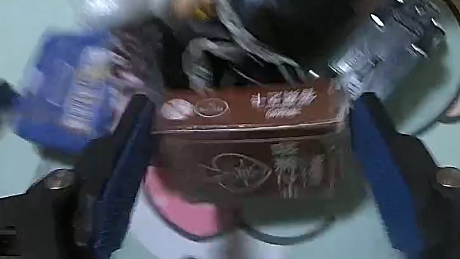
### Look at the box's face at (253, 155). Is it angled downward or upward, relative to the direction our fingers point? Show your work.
Normal (right, down, forward): x=-0.11, y=0.73, z=-0.67
Fingers: x=0.05, y=-0.56, z=0.83
Result: down

